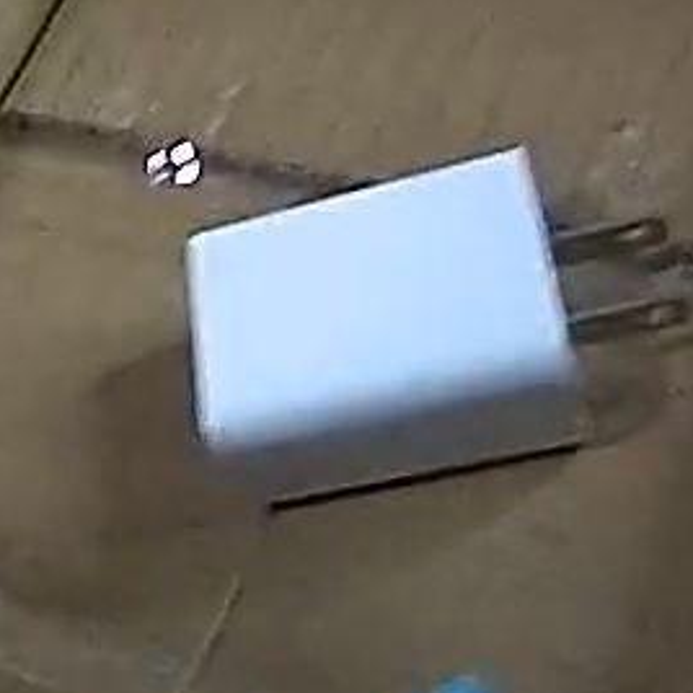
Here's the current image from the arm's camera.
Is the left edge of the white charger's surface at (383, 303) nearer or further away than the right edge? further away
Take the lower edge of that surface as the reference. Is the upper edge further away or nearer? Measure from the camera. further away
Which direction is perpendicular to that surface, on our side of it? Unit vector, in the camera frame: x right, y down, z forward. (-0.25, -0.51, -0.82)
